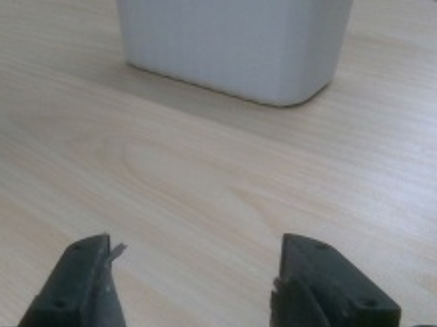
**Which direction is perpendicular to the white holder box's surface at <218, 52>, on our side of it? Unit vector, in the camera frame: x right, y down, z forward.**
[-0.54, 0.50, -0.68]

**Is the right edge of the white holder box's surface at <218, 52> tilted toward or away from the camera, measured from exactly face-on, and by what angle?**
35° toward

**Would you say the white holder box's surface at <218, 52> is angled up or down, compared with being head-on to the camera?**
down

